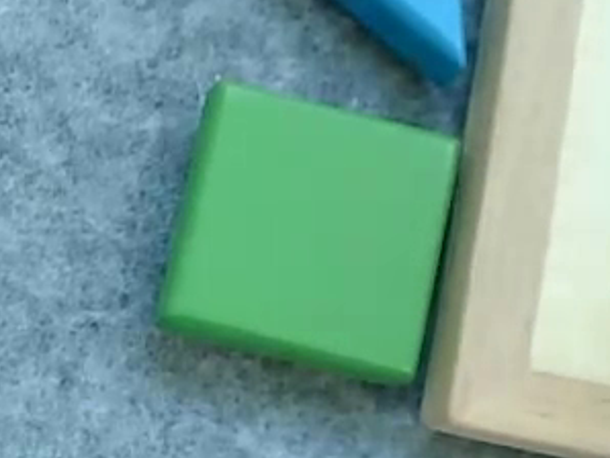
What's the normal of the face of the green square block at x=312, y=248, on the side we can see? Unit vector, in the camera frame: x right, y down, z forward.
x=0.33, y=-0.27, z=-0.91
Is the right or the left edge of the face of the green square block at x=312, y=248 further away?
Right.
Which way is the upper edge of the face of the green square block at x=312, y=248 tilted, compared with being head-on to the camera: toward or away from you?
Away.
